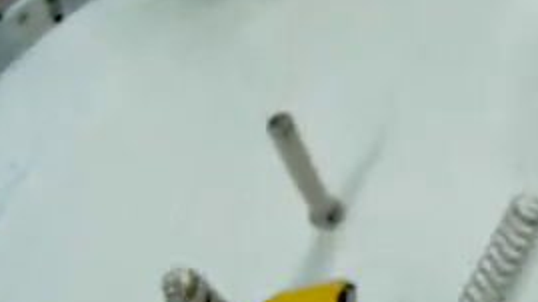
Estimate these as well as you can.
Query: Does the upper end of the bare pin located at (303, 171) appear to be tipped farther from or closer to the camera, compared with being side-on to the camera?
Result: Closer
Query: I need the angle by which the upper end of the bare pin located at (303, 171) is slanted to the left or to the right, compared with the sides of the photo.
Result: Left by 29 degrees
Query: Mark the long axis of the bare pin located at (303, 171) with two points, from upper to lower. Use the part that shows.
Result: (273, 114) and (335, 226)
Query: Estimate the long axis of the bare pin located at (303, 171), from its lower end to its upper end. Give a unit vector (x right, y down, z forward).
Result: x=-0.40, y=-0.69, z=-0.60
